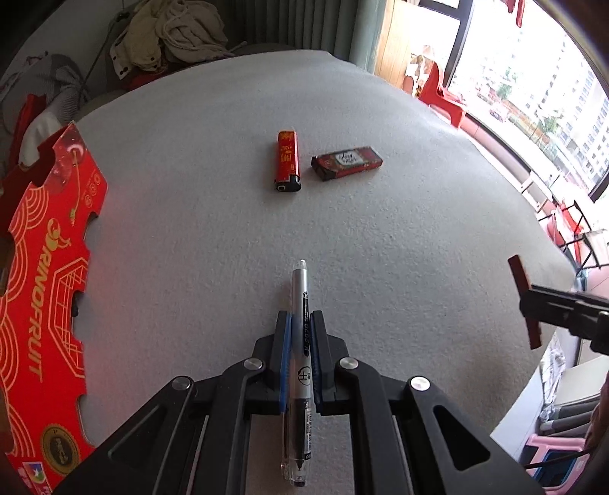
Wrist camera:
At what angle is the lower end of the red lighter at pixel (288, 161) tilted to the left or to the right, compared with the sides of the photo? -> right by 1°
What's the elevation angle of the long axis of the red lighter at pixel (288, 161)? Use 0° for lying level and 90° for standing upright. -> 3°
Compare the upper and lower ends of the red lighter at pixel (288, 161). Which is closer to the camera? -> lower
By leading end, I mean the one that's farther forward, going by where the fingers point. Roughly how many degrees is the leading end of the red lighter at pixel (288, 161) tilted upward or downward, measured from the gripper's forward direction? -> up by 50°
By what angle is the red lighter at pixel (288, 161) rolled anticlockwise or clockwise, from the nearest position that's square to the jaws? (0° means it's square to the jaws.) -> anticlockwise by 3°
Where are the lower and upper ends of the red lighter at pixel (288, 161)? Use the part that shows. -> (288, 192) and (287, 130)
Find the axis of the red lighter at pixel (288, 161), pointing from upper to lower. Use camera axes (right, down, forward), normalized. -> x=0.06, y=0.88, z=-0.47
